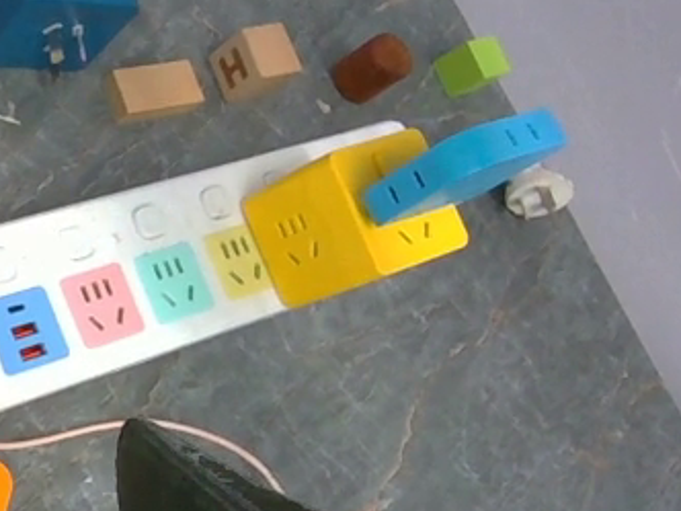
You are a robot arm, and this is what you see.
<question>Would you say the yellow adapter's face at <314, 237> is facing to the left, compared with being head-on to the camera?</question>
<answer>Yes</answer>
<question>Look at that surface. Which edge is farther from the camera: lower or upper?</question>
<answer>Lower</answer>
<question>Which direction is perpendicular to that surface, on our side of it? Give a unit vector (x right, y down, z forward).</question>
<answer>x=-0.63, y=0.26, z=-0.73</answer>
